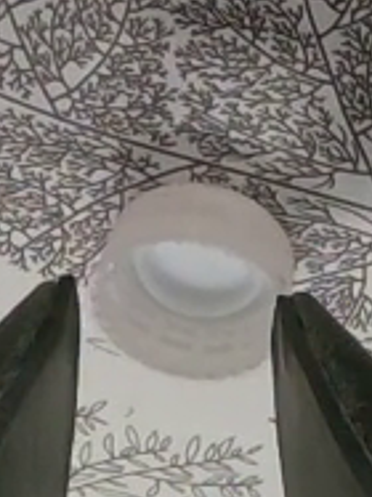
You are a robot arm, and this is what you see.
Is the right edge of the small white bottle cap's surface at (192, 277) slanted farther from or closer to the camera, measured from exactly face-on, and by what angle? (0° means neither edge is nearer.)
closer to the camera by 12°
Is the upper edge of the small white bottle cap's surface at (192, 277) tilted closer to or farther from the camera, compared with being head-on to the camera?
closer to the camera
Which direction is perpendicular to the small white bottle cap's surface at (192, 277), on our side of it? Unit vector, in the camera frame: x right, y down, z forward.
(-0.19, 0.48, -0.86)
